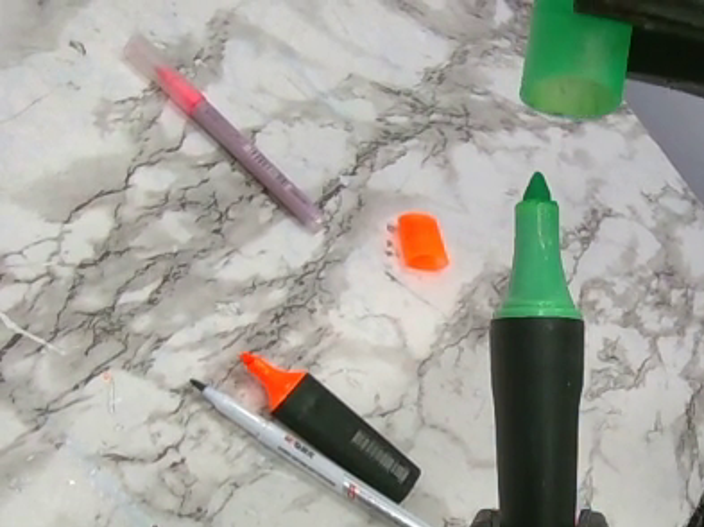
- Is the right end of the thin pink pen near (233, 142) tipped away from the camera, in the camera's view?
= nope
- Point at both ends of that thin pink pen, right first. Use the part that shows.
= (320, 225) and (128, 41)
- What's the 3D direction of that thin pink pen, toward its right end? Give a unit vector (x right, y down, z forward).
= x=0.71, y=0.69, z=-0.13
